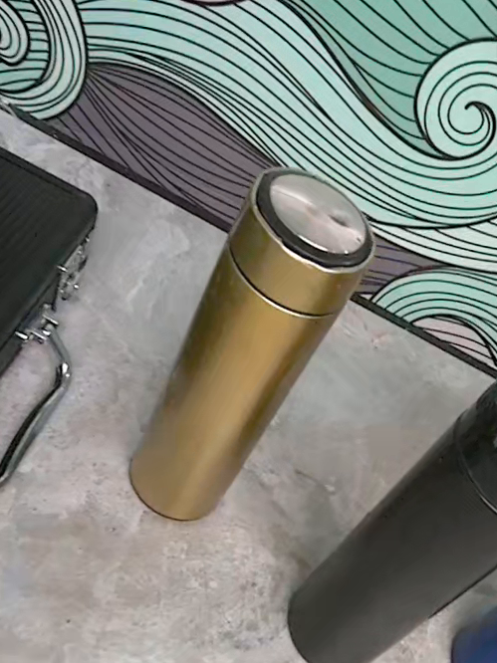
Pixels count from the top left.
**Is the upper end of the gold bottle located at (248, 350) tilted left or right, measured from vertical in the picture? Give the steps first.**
Ends: upper (336, 188); lower (159, 513)
Result: right

